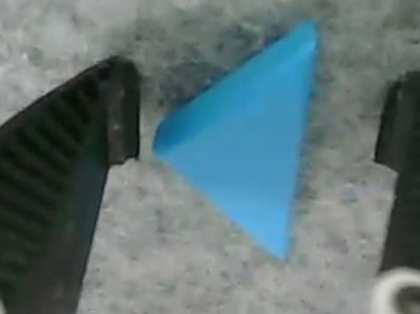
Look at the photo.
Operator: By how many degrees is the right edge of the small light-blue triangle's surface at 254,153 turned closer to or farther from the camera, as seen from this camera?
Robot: 4° farther.
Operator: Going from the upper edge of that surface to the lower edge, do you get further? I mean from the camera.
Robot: Yep.
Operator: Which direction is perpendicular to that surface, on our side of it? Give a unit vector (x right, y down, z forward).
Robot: (0.00, 0.68, -0.74)
